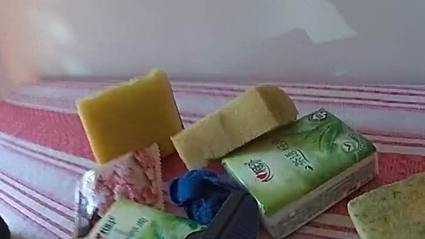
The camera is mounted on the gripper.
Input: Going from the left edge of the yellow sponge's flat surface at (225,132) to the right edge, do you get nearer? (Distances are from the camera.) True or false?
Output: true
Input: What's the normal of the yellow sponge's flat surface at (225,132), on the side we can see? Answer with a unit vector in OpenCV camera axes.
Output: x=-0.44, y=0.16, z=-0.88
